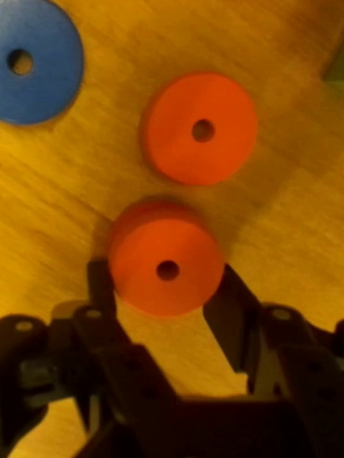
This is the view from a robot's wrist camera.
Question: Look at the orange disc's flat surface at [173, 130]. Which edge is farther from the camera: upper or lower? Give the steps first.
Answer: Normal (right, down, forward): x=0.22, y=0.34, z=-0.91
Result: Lower

